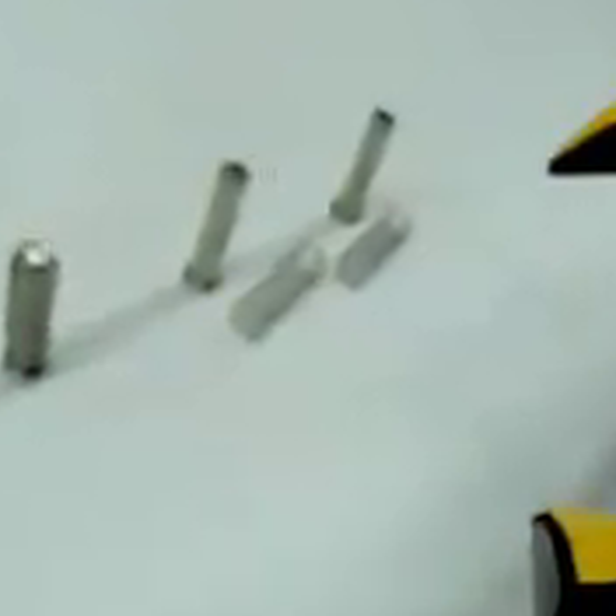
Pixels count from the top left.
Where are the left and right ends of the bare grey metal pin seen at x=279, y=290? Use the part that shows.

x=238, y=329 and x=321, y=251

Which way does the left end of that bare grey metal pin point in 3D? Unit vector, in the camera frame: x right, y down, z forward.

(-0.58, 0.58, -0.58)

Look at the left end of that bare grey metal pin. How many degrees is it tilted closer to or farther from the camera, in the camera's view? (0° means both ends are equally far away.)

closer to the camera by 35°

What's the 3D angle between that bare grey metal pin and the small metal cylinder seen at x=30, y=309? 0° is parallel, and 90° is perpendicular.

80°

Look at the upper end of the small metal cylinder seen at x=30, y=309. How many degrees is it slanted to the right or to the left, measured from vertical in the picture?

to the right by 5°

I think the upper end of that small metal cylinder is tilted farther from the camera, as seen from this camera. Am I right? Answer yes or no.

no

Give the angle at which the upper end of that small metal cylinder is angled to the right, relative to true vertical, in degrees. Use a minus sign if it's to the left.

2

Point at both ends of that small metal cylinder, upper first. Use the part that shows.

x=37, y=242 and x=24, y=376

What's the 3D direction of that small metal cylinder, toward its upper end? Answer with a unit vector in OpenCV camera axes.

(0.32, -0.66, -0.68)

